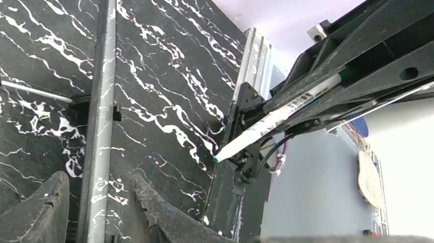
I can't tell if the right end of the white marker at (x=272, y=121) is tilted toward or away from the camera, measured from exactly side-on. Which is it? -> away from the camera
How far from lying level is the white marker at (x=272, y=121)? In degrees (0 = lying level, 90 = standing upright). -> 29 deg
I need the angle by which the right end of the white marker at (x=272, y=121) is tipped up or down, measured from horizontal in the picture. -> 34 deg up
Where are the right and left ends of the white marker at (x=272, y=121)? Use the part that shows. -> (x=339, y=75) and (x=215, y=160)
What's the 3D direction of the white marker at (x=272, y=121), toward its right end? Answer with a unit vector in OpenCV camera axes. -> (0.73, -0.50, 0.47)
